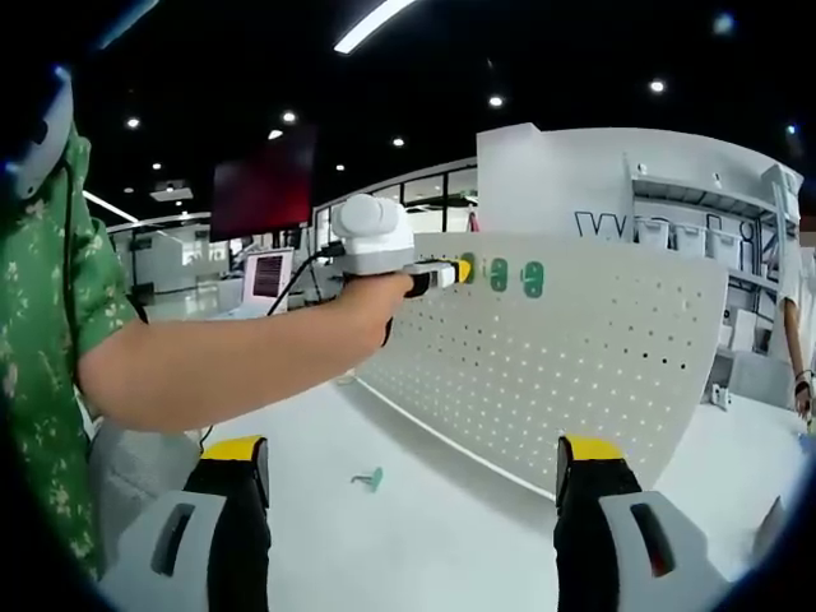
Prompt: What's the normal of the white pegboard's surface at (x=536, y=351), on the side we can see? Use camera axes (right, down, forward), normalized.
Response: (-0.76, 0.12, -0.64)

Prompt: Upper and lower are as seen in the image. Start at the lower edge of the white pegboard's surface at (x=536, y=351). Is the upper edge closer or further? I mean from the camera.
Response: closer

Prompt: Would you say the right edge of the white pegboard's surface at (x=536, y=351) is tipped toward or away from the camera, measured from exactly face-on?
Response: toward

